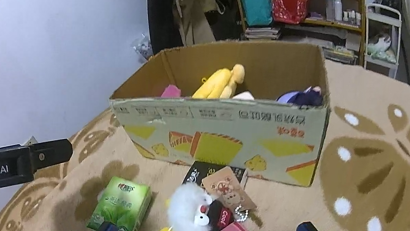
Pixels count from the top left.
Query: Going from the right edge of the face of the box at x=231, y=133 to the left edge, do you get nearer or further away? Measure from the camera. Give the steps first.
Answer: Normal (right, down, forward): [-0.36, 0.65, -0.67]
Result: further away
